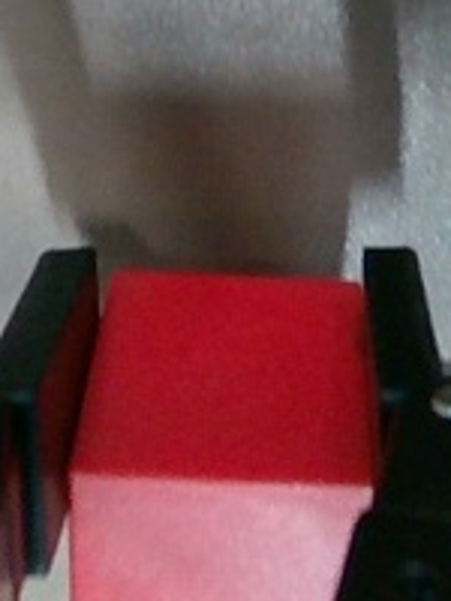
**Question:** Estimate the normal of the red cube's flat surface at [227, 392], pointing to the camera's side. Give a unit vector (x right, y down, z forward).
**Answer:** (-0.03, -0.73, -0.68)

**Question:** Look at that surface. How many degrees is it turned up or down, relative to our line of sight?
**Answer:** 43 degrees up

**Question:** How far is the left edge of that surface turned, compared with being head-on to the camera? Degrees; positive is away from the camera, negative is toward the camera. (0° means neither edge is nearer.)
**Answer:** 2

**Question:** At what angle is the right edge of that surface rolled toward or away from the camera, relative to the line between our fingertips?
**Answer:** 1 degree away from the camera

